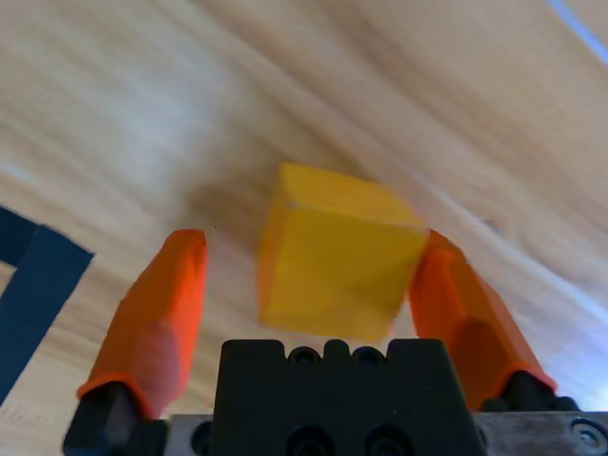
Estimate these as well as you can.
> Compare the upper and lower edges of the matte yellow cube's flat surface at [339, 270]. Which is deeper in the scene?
lower
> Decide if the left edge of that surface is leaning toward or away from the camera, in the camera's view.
toward
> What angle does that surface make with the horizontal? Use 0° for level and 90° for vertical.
1 degree
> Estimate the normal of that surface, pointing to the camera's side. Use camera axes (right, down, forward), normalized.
(0.12, 0.41, -0.90)
